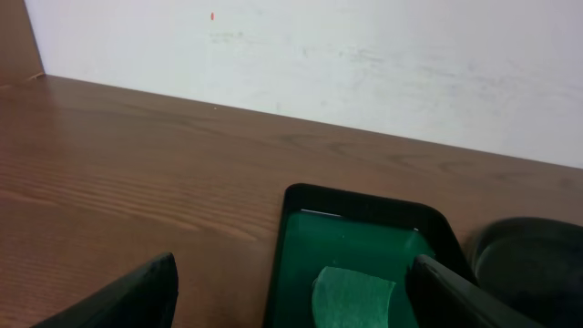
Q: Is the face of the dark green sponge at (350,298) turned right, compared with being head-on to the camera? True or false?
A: true
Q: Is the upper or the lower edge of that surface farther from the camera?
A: upper
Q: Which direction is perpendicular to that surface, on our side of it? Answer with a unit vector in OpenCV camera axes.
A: (0.09, -0.72, -0.69)
